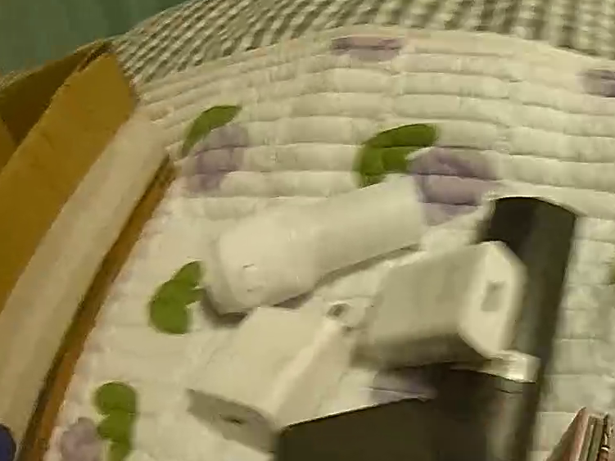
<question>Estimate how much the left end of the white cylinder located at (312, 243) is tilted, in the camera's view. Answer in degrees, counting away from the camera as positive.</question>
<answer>-4</answer>
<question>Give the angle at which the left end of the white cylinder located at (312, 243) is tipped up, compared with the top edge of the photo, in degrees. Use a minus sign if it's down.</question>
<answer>-20</answer>
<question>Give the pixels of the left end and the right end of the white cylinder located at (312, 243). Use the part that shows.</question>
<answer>(205, 288) and (423, 207)</answer>
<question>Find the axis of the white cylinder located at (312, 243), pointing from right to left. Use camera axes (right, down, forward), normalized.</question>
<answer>[-0.95, 0.31, -0.06]</answer>
